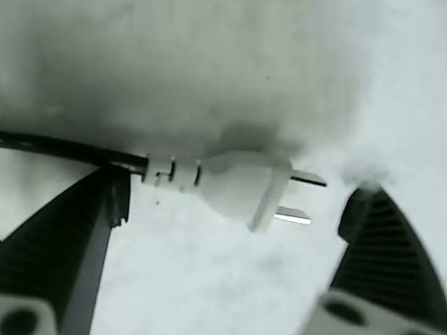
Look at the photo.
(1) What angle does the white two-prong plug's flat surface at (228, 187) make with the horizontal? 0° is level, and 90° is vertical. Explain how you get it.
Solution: Normal (right, down, forward): (0.24, 0.43, -0.87)
Up: (0.35, 0.47, -0.81)
Result: 8 degrees
